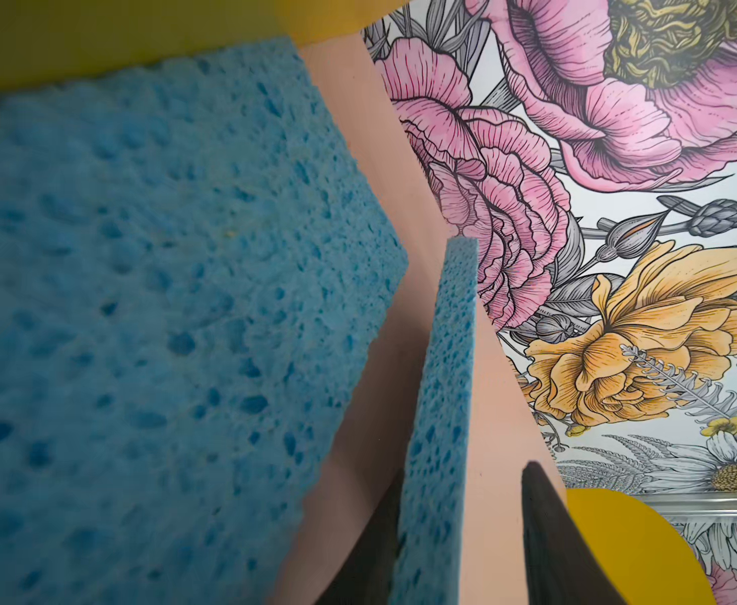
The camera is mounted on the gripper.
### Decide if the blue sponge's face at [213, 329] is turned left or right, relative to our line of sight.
right

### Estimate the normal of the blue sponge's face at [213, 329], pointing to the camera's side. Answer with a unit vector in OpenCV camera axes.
[0.79, -0.19, -0.58]

